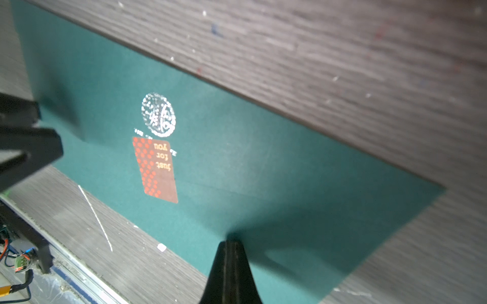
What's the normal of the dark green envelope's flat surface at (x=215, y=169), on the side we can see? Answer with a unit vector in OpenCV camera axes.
(-0.32, 0.35, -0.88)
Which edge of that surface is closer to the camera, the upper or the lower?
upper
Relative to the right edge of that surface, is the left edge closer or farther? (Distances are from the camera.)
farther
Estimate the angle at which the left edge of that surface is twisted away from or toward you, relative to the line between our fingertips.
20 degrees away
